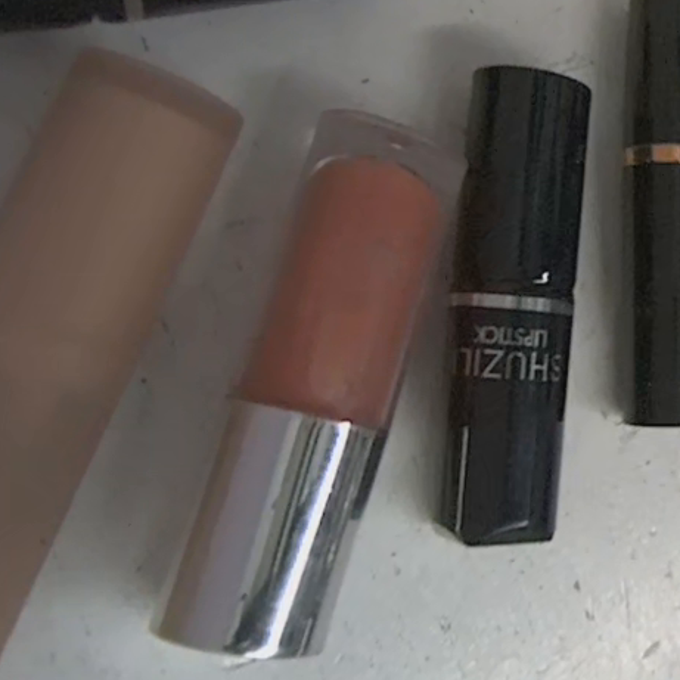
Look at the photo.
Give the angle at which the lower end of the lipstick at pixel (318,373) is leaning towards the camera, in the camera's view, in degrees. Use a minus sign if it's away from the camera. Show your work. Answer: Ends: lower (244,656); upper (384,120)
Axis, upper to lower (right, down, forward): x=-0.23, y=0.97, z=-0.04
Result: 1
